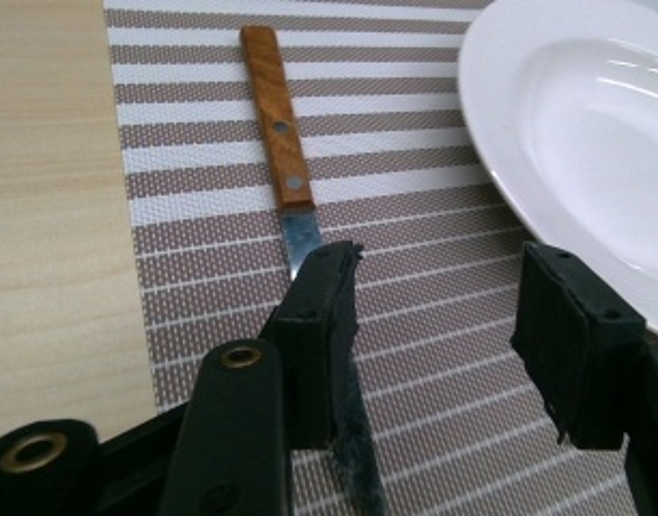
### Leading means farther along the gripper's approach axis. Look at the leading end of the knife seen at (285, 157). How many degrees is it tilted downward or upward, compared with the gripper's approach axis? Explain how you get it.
Ends: upper (257, 25); lower (310, 274)
Axis, lower to upper (right, down, forward): x=-0.21, y=-0.89, z=0.41
Fingers: x=0.14, y=-0.30, z=0.94
Result: 50 deg upward.

